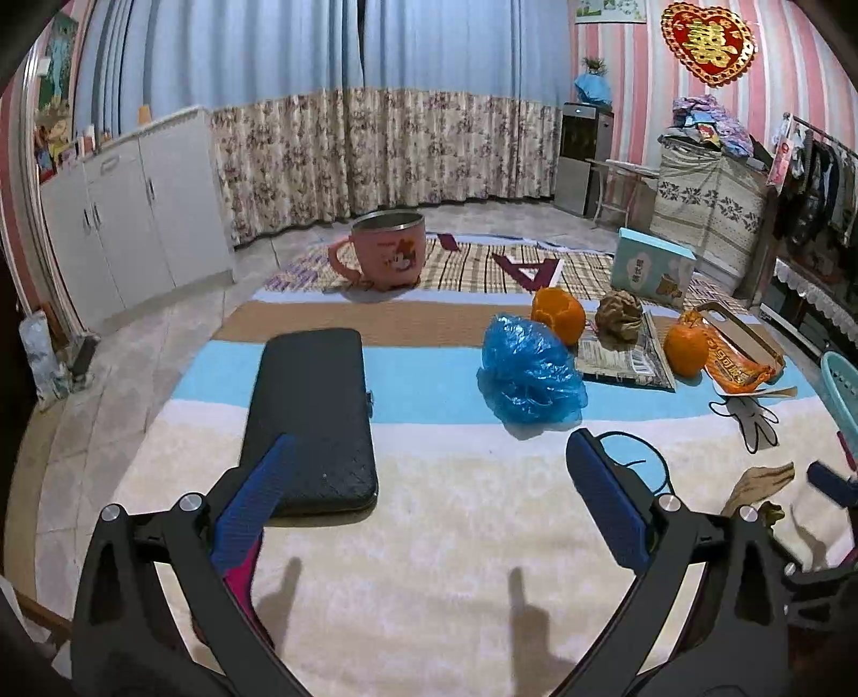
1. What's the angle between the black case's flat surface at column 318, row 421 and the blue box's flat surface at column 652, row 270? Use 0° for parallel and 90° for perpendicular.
89°
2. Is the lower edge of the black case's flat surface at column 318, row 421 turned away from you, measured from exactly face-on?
No
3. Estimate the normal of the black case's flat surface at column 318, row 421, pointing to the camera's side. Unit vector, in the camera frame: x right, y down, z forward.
[0.04, -0.78, -0.62]
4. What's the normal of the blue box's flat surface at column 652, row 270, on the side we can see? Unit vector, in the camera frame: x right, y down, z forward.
[-0.49, 0.50, -0.71]
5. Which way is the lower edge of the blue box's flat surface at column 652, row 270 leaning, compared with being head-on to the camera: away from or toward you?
Away
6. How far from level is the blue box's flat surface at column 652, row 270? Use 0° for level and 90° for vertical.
88°
